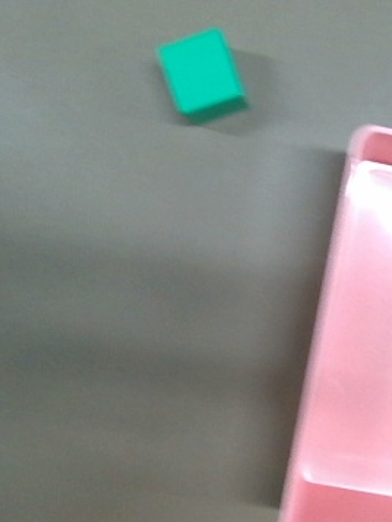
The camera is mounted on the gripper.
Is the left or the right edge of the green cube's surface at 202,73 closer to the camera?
the right edge
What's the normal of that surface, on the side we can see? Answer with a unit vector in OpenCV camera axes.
[-0.22, 0.09, -0.97]
